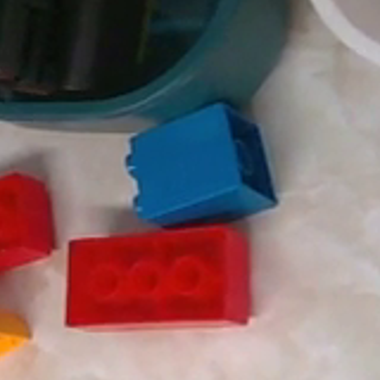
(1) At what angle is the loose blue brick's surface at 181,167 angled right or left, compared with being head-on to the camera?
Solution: 29 deg left
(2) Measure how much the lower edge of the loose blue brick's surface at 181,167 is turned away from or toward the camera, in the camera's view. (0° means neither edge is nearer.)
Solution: 15 deg toward
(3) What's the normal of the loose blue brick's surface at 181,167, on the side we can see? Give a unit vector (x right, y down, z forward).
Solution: (-0.47, -0.21, -0.86)
